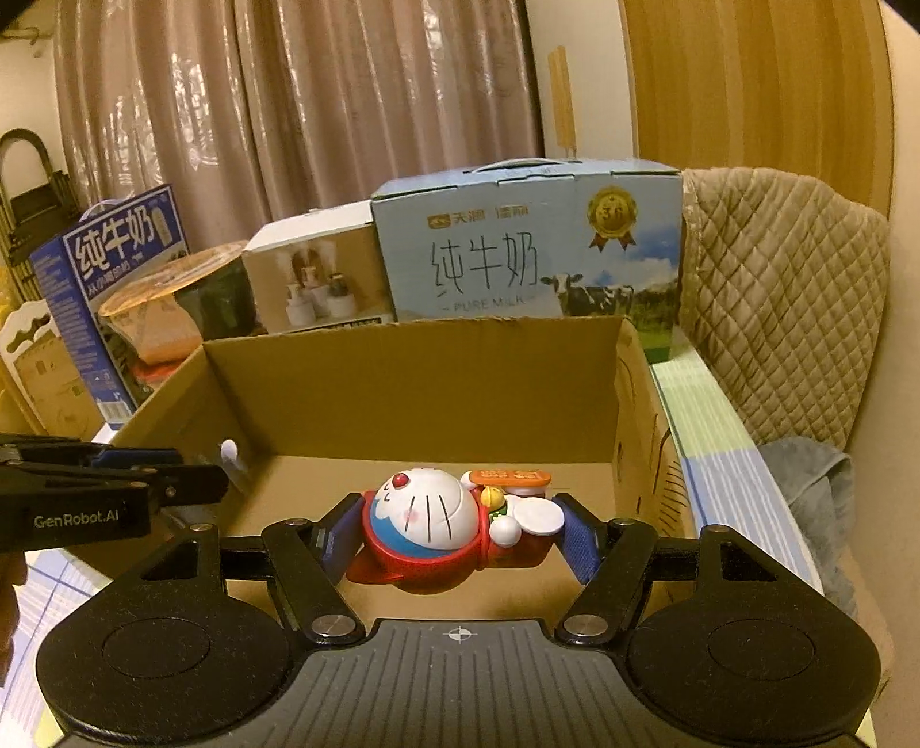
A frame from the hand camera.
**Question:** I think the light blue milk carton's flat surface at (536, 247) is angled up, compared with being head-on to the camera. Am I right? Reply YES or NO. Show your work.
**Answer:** Normal (right, down, forward): x=0.03, y=0.55, z=-0.84
Result: NO

